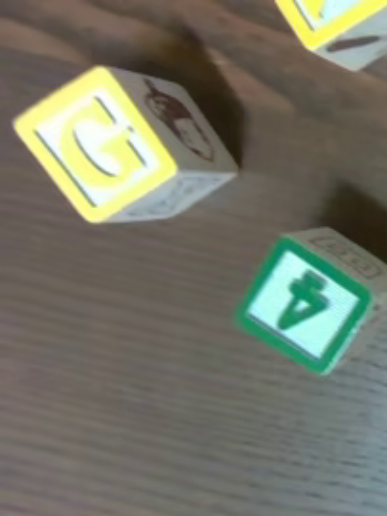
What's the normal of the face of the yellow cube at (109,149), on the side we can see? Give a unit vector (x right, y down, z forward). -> (-0.53, 0.12, -0.84)
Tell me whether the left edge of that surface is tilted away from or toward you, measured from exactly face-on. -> Away
